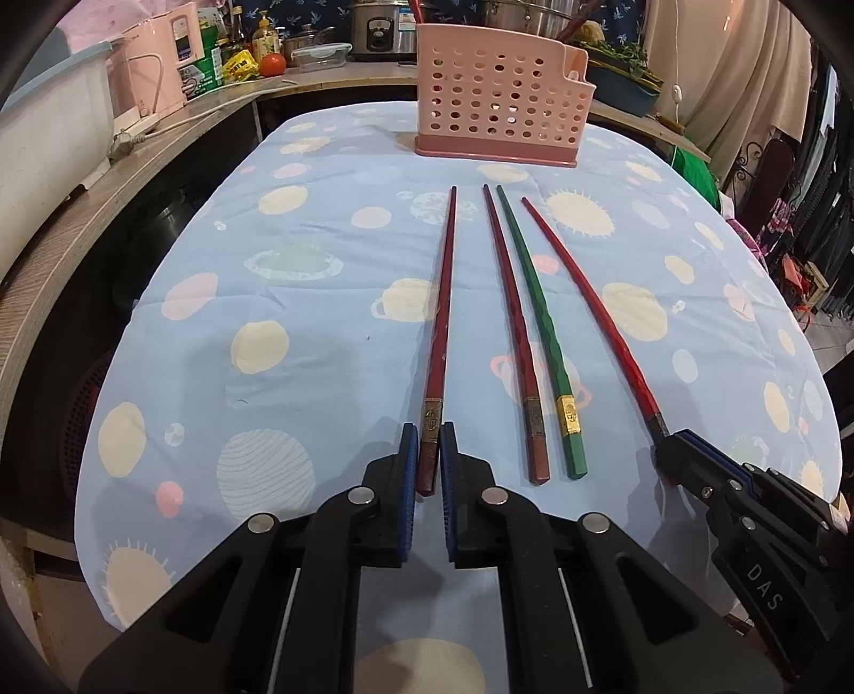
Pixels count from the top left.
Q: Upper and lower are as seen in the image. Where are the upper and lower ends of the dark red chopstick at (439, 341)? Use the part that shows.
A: (453, 186) and (423, 495)
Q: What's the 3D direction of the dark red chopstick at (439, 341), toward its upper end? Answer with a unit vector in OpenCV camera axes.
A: x=0.10, y=-0.82, z=0.56
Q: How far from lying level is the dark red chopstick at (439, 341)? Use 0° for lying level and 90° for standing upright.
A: 0°
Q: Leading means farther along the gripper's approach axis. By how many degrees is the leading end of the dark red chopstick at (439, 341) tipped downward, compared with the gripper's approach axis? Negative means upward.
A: -40
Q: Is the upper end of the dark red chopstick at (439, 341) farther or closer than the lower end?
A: Farther
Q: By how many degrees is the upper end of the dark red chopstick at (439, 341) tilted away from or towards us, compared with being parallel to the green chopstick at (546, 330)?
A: 0°
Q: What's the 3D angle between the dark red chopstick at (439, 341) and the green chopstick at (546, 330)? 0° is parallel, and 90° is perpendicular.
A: 6°
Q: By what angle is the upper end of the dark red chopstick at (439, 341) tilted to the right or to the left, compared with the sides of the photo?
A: To the right by 6°
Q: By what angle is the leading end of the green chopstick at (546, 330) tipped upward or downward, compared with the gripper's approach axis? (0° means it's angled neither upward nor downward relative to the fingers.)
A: Upward by 40°
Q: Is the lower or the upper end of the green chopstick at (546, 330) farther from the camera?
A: The upper end
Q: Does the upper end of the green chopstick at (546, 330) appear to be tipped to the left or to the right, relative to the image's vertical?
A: To the left
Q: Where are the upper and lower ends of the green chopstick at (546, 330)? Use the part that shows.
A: (498, 185) and (578, 478)
